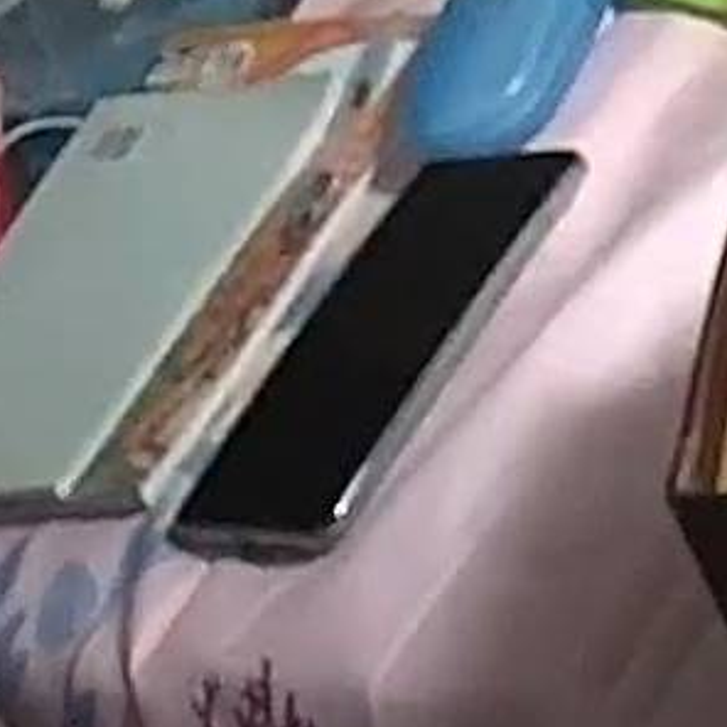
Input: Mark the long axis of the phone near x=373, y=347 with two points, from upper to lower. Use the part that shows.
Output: x=540, y=129 and x=219, y=573
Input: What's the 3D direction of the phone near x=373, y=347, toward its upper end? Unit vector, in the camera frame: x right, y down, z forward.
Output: (0.52, -0.72, 0.45)
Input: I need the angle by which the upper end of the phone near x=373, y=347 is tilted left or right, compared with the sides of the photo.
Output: 36 deg right.
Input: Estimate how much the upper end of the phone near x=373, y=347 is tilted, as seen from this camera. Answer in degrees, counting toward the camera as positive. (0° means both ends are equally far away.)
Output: -28
